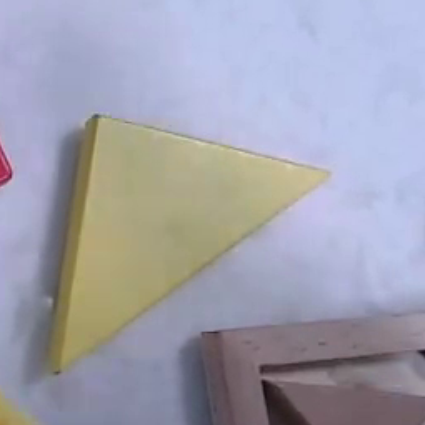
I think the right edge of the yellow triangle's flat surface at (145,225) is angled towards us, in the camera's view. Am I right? nope
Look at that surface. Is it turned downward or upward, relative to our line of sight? up
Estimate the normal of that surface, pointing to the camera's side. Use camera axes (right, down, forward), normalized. x=0.50, y=-0.20, z=-0.84
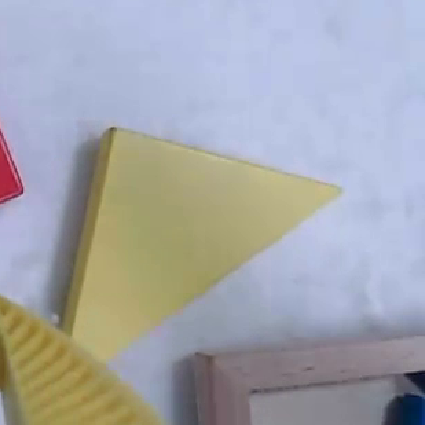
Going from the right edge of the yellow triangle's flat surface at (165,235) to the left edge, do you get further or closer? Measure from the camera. closer
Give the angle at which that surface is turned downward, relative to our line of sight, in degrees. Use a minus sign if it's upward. -2
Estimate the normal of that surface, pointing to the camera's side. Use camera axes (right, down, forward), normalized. x=0.49, y=-0.07, z=-0.87
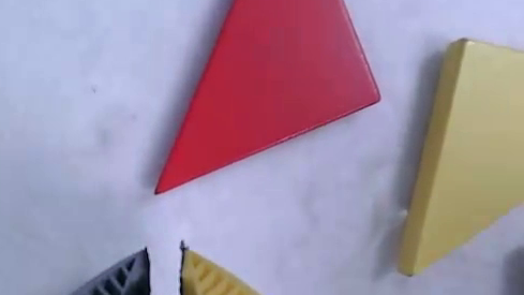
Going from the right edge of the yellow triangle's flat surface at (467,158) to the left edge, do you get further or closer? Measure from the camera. closer
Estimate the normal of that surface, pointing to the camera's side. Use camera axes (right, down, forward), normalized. x=0.23, y=-0.03, z=-0.97
